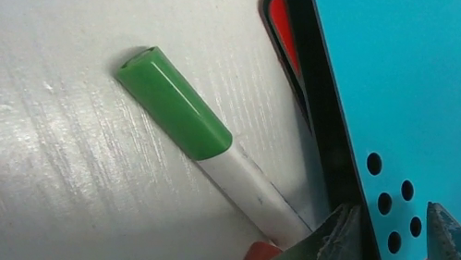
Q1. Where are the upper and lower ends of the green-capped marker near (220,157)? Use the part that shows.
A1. (132,58) and (297,243)

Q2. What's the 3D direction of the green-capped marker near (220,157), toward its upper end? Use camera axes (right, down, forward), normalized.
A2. [-0.56, -0.73, -0.39]

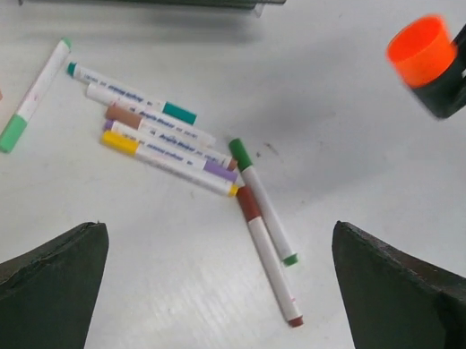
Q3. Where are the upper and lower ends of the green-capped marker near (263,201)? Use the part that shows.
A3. (233,139) and (292,264)

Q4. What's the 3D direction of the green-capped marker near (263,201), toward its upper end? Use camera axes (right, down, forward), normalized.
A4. [-0.39, -0.87, 0.31]

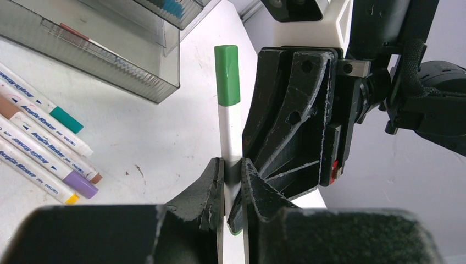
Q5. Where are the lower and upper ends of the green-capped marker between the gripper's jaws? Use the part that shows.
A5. (234,218) and (226,45)

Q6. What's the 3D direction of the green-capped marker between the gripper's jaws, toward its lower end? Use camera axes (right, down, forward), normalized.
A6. [0.04, 0.94, 0.34]

